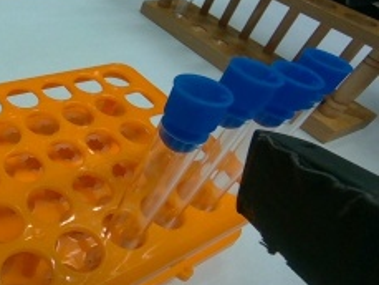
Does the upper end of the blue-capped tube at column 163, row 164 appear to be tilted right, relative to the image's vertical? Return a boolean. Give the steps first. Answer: Ends: upper column 213, row 80; lower column 115, row 243
Result: True
